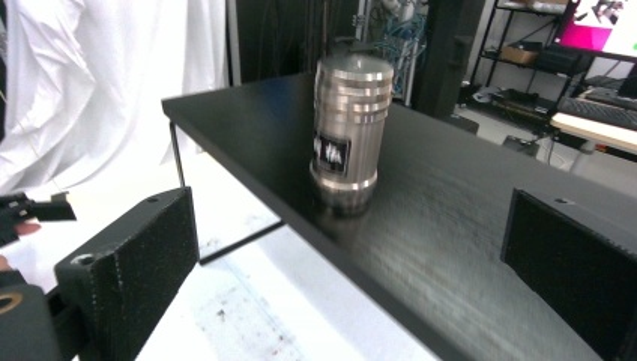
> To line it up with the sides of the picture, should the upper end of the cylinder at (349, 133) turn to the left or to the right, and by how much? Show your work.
Ends: upper (354, 47); lower (344, 214)
Result: turn it 3° left
